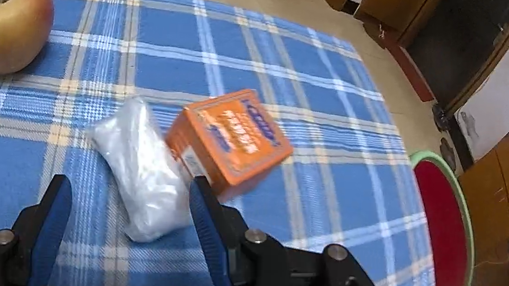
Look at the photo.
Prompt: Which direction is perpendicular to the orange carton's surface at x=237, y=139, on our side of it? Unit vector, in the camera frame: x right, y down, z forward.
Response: x=0.47, y=-0.51, z=-0.72

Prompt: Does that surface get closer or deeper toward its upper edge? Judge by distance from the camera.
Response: Deeper.

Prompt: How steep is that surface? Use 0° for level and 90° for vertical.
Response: 1 degree.

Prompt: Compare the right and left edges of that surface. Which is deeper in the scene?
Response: Right.

